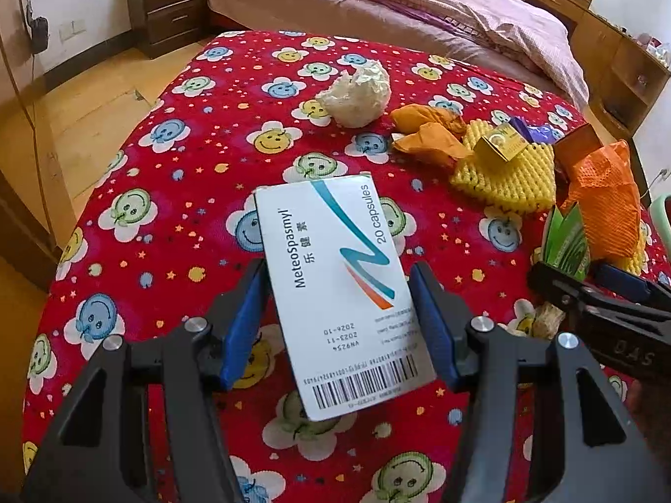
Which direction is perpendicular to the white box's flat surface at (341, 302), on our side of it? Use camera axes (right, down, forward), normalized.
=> [0.21, -0.29, -0.93]
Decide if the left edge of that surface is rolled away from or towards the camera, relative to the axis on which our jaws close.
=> Towards the camera
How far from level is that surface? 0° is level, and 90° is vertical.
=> 13 deg
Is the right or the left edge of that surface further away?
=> The right edge
